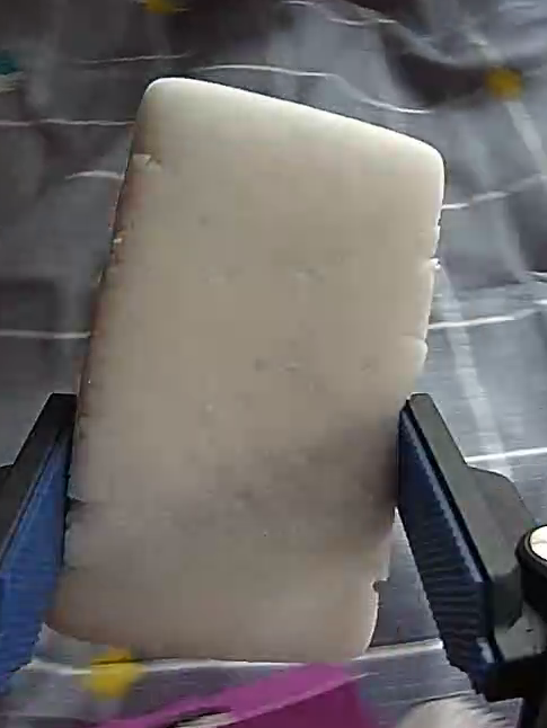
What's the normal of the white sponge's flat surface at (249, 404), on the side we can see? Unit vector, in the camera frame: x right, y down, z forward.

(0.18, -0.03, -0.98)

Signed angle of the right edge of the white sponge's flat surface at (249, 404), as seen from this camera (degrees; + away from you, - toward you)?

8

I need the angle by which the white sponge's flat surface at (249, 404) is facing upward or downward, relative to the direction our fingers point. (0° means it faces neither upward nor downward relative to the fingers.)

Upward by 28°

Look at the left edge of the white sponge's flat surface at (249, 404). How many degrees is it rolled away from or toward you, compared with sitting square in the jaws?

Toward me by 6°

